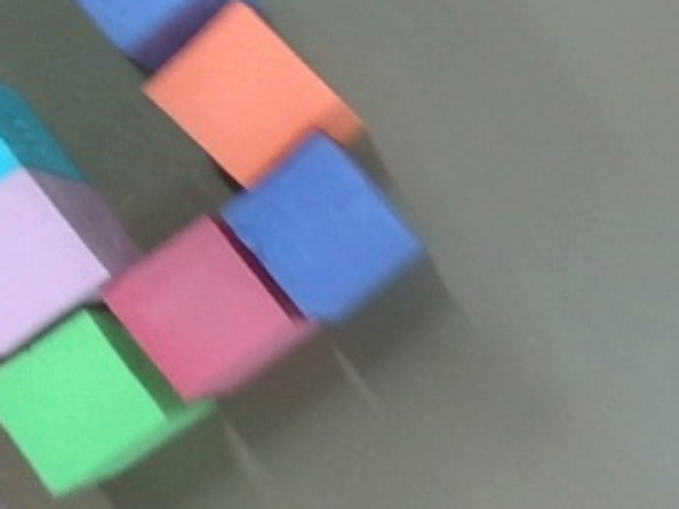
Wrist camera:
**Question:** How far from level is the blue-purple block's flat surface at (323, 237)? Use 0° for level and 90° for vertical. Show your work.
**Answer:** Normal (right, down, forward): (-0.26, -0.08, -0.96)
Up: (-0.24, -0.06, -0.97)
Result: 2°

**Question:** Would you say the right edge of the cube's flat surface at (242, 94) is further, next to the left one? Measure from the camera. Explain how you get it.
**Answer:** Normal (right, down, forward): (-0.24, -0.06, -0.97)
Result: No

